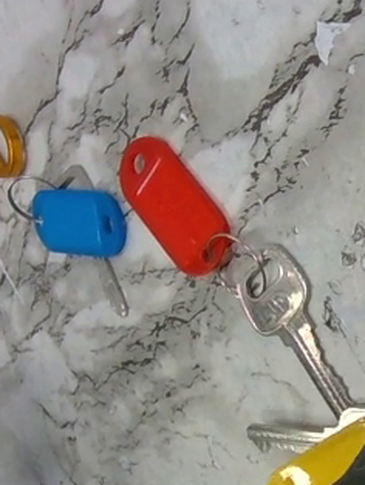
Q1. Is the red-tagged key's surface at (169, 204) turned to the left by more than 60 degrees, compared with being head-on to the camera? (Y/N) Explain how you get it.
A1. Normal (right, down, forward): (-0.74, -0.03, -0.67)
Result: N

